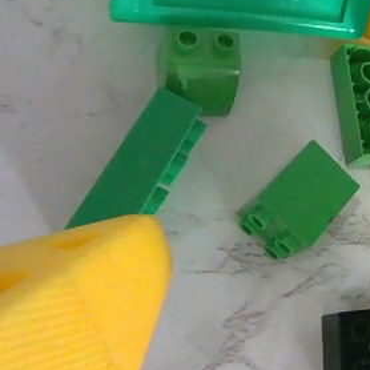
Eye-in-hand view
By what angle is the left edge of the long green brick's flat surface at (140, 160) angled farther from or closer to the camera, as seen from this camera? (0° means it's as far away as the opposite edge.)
4° closer.
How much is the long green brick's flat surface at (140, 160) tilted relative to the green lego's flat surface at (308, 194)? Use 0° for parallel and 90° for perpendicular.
3°.
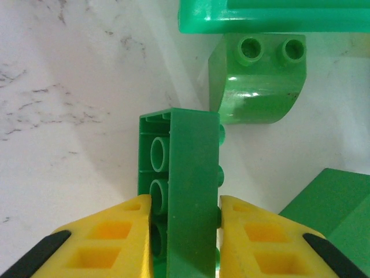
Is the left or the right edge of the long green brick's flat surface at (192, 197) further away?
Right.
